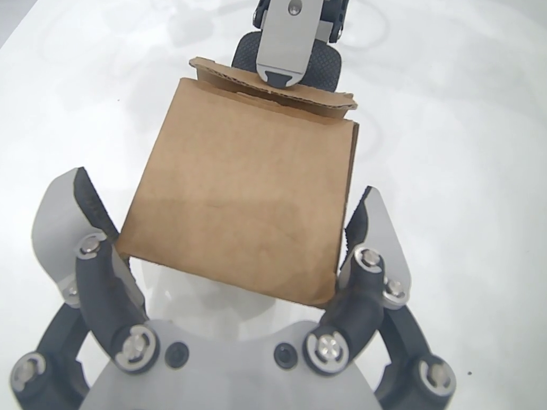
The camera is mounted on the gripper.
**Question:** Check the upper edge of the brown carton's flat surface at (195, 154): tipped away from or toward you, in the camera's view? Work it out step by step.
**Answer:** Normal (right, down, forward): [0.26, -0.29, -0.92]
Result: away

